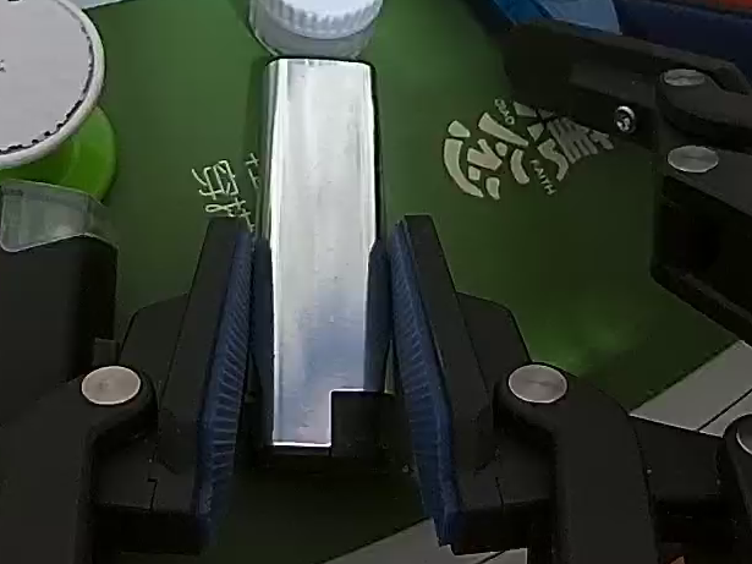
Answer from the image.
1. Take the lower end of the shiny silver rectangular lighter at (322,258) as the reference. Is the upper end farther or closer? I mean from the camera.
Farther.
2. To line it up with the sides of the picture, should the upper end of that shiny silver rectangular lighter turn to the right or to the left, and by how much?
0°.
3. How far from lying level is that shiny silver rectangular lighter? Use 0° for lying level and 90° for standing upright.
1°.
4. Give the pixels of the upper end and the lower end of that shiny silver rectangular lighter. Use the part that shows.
(322,59) and (321,456)
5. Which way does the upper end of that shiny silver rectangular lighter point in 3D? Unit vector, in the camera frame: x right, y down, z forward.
x=-0.03, y=-0.93, z=0.36
